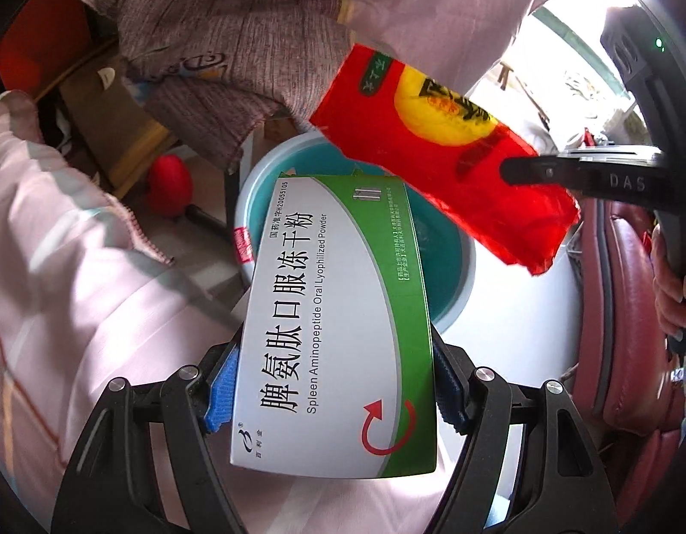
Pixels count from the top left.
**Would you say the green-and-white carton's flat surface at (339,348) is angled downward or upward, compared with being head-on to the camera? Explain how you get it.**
Normal (right, down, forward): (0.02, -0.50, -0.86)
Result: Upward

